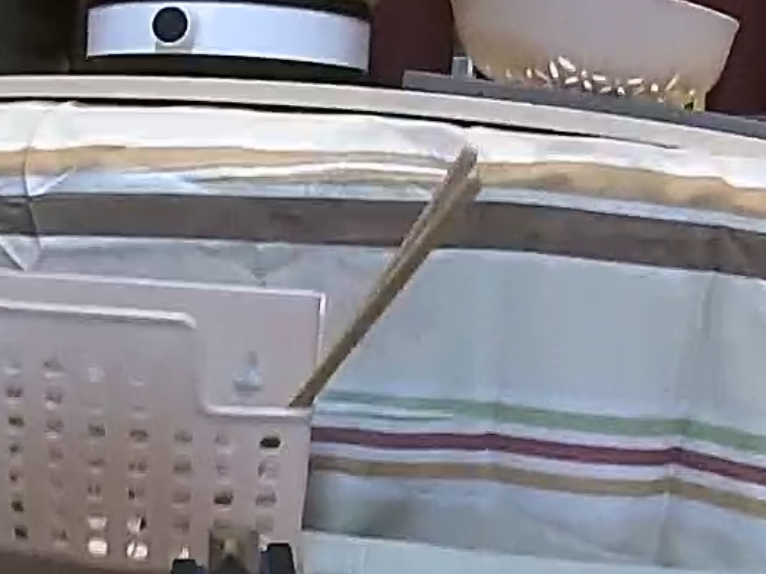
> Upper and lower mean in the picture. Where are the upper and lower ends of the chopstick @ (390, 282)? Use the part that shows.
(481, 155) and (296, 409)
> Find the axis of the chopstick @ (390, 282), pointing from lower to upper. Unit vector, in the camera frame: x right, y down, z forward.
x=0.52, y=-0.71, z=-0.47
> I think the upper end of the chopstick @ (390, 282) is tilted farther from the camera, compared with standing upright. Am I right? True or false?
False
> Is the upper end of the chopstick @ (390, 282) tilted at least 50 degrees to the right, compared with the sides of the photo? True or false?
False
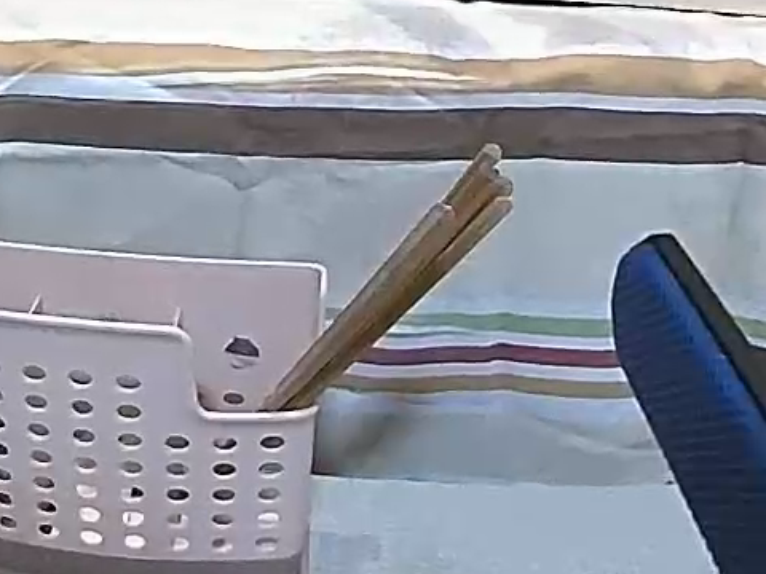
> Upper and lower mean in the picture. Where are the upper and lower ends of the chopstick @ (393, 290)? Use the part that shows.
(512, 162) and (269, 414)
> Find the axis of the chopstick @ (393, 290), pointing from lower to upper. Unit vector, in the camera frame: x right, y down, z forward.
x=0.54, y=-0.58, z=-0.61
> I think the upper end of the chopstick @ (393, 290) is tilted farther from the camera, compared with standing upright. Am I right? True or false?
False
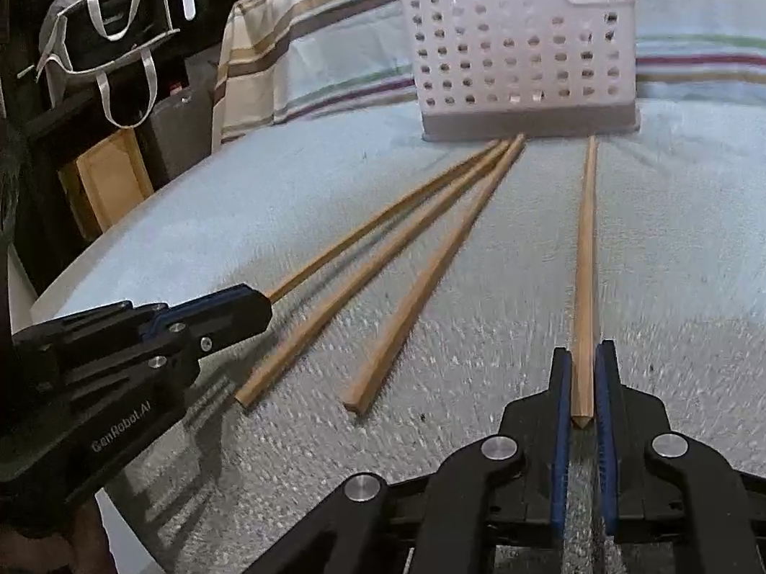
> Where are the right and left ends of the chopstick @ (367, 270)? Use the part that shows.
(508, 147) and (241, 404)
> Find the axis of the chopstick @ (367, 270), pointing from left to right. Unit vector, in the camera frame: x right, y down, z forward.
x=0.61, y=-0.61, z=0.50
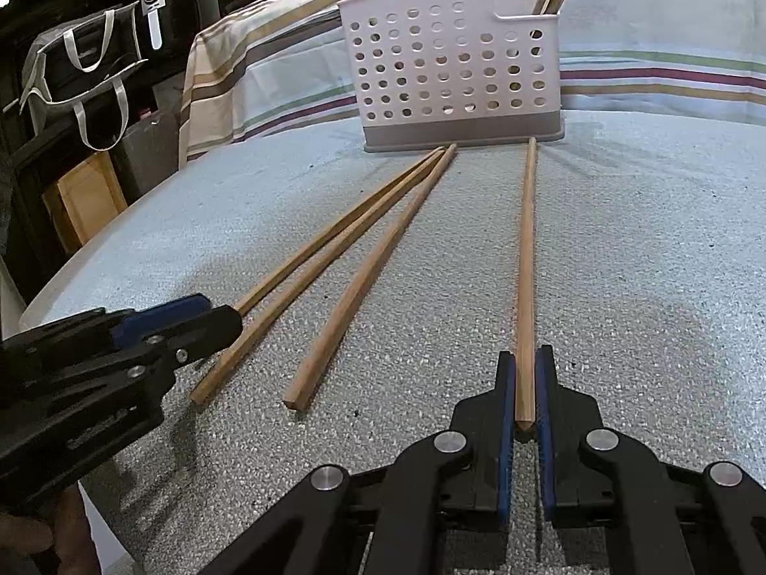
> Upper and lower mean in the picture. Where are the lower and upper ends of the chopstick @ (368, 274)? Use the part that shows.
(291, 409) and (457, 146)
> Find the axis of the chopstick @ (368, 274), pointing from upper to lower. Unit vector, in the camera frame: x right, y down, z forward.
x=-0.37, y=0.63, z=-0.68
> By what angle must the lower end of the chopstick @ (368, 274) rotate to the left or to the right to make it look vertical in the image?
Turn it to the right by 32 degrees
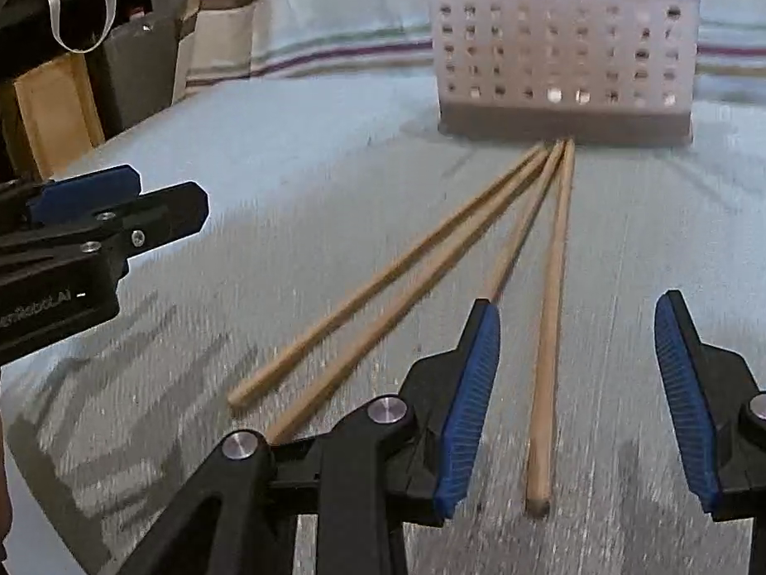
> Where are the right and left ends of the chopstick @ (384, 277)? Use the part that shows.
(543, 148) and (231, 408)
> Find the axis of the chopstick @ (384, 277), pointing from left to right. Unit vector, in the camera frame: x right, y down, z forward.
x=0.68, y=-0.57, z=0.47
